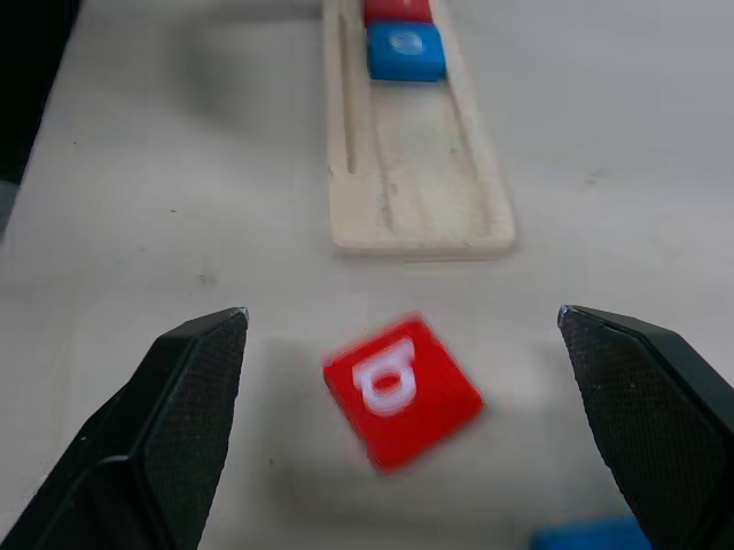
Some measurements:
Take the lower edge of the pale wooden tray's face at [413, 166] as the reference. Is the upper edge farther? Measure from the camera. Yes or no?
yes
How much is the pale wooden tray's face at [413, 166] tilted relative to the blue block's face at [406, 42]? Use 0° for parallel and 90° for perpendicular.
3 degrees
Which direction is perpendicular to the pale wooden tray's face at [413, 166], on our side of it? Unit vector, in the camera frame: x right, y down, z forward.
(0.07, -0.54, -0.84)
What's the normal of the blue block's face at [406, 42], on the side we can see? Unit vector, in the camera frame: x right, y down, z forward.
(0.07, -0.50, -0.86)
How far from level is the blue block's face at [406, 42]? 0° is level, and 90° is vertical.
3 degrees
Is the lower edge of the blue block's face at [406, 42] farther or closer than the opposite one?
closer
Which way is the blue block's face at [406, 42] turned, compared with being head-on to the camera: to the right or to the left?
to the right
